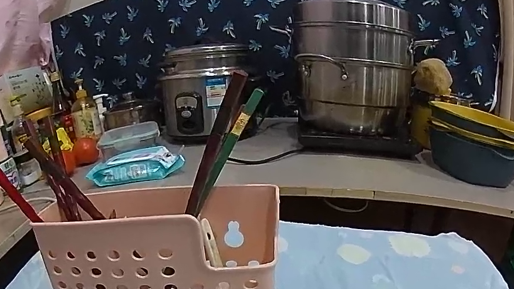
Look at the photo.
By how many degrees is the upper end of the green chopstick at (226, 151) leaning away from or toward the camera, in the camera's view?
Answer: Away from the camera by 1°.
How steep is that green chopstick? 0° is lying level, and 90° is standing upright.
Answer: 56°.
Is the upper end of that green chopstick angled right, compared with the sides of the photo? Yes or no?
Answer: Yes.
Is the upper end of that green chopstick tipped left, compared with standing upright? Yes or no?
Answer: No.
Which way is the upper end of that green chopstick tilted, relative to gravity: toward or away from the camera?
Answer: Away from the camera.
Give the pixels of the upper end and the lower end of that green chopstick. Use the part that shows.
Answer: (260, 88) and (194, 215)
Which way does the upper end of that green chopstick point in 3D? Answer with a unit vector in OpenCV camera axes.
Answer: x=0.45, y=-0.89, z=0.07
